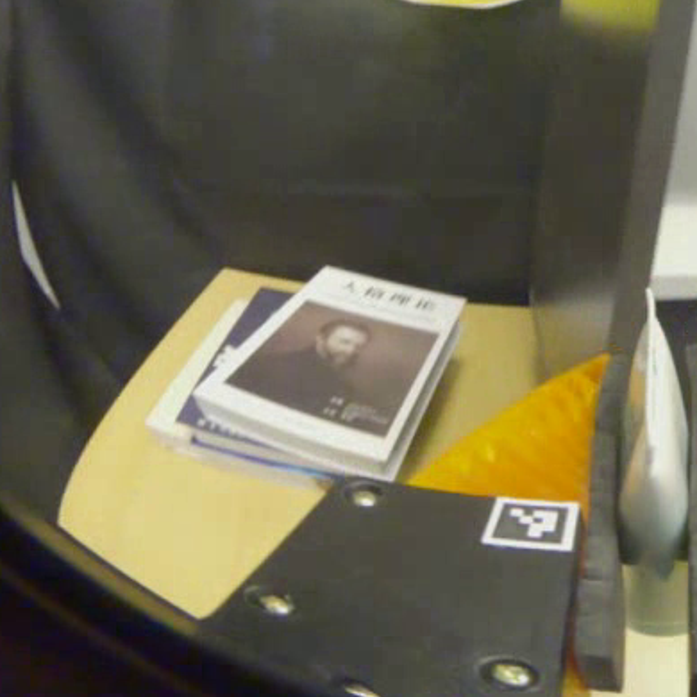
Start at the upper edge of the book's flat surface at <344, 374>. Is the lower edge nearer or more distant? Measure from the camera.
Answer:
nearer
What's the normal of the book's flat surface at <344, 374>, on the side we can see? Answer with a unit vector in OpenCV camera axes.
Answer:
(-0.05, -0.72, -0.69)
